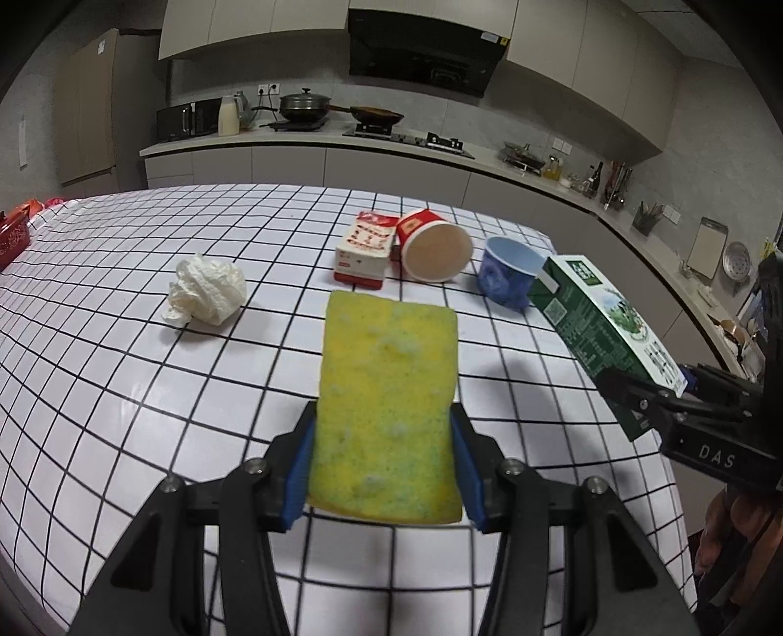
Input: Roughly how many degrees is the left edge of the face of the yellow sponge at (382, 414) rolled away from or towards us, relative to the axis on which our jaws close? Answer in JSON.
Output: {"direction": "towards", "degrees": 8}
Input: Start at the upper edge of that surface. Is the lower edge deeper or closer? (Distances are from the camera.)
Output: closer
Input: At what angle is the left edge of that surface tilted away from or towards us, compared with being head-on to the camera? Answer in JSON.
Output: {"direction": "towards", "degrees": 9}
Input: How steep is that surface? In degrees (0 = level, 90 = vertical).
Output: 12 degrees
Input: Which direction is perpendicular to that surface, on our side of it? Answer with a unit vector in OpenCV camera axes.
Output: (0.17, -0.59, -0.79)
